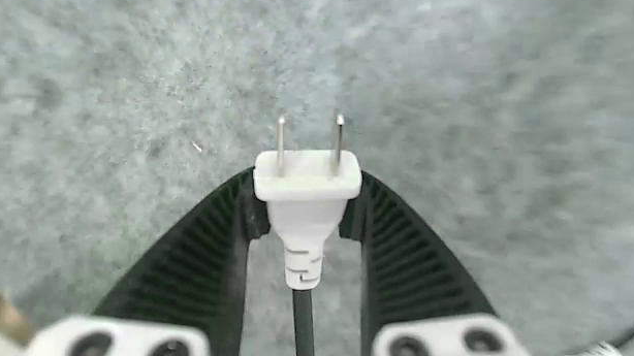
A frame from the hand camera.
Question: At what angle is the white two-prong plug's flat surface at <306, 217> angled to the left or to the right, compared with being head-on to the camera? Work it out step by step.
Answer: Normal (right, down, forward): (0.07, 0.64, -0.77)
Result: 4 deg right

